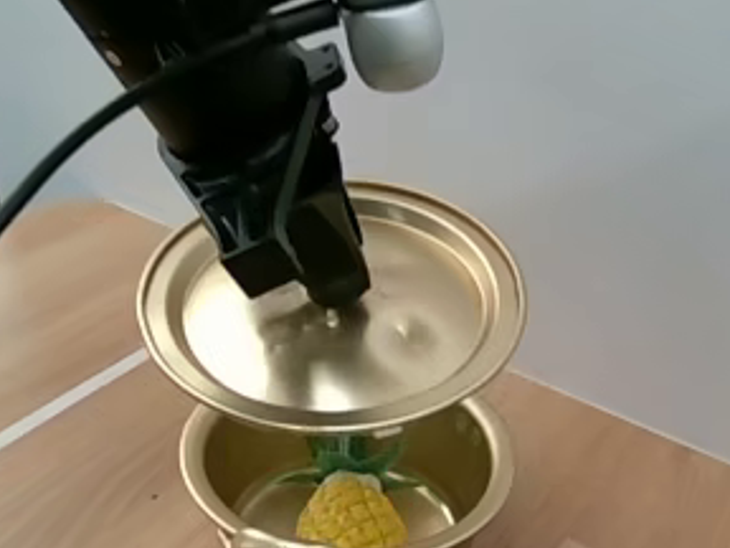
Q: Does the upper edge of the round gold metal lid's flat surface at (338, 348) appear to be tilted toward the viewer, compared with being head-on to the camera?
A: nope
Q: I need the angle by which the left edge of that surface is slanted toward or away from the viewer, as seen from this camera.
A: toward the viewer by 4 deg
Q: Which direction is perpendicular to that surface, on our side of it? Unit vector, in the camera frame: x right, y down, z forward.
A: x=0.07, y=-0.72, z=-0.69
